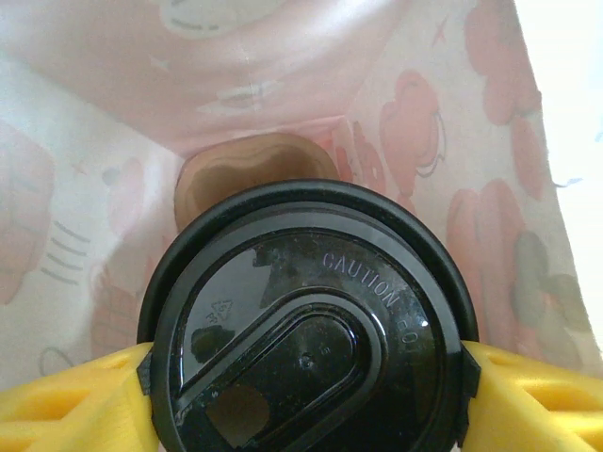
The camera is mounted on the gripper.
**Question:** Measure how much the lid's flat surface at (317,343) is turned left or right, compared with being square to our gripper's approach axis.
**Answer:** 0 degrees

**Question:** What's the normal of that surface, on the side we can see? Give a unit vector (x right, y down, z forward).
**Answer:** [-0.02, -0.05, -1.00]

